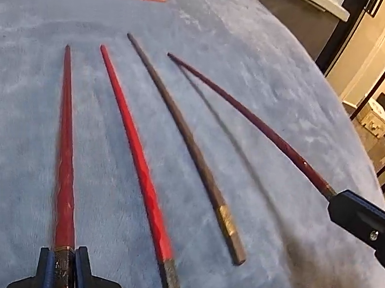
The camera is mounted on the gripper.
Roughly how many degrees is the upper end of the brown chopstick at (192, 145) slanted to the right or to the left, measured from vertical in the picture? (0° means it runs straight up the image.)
26° left
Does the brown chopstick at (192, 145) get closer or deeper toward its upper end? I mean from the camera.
Deeper
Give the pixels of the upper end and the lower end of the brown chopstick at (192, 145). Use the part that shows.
(128, 33) and (241, 264)
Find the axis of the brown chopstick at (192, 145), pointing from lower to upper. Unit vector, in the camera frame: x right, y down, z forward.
(-0.40, -0.78, 0.48)
